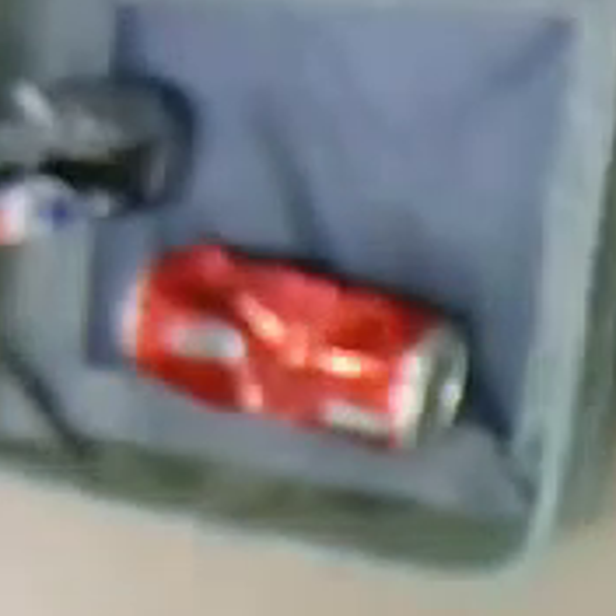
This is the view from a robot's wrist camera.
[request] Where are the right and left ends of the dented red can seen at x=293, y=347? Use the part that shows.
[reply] x=461, y=395 and x=125, y=301
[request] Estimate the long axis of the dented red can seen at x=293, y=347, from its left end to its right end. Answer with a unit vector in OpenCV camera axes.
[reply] x=0.84, y=0.24, z=-0.48
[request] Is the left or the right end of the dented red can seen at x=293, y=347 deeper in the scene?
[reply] The left end.
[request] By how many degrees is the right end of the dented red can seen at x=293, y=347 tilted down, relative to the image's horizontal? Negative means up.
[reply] 16
